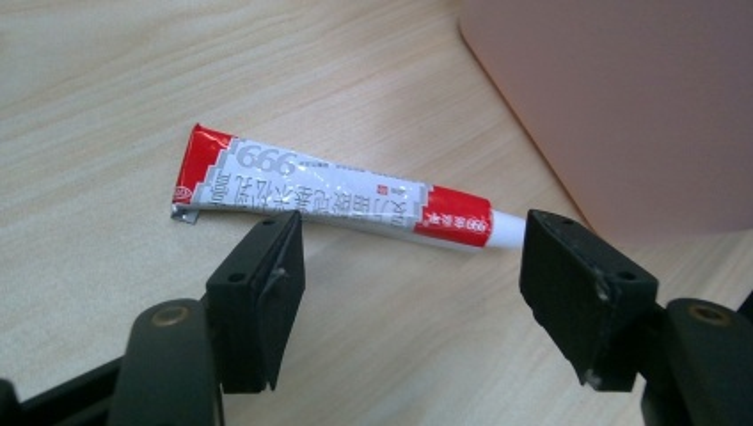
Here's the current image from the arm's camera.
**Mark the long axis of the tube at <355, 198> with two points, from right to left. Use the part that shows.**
<524, 232> and <179, 163>

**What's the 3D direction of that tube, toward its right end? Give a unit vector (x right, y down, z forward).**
[0.97, 0.19, 0.16]

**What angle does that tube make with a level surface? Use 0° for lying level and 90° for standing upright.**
6°

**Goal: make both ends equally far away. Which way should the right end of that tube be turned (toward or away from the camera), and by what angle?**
turn it 7° toward the camera

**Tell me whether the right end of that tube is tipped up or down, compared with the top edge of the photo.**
down

